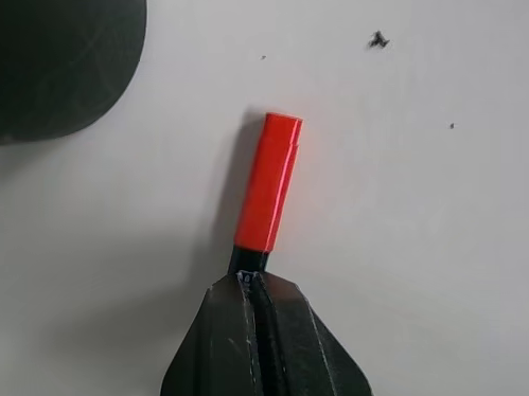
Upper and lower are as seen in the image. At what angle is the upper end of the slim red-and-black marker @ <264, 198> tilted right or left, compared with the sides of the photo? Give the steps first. Ends: upper <284, 115>; lower <246, 277>
Result: right by 13°
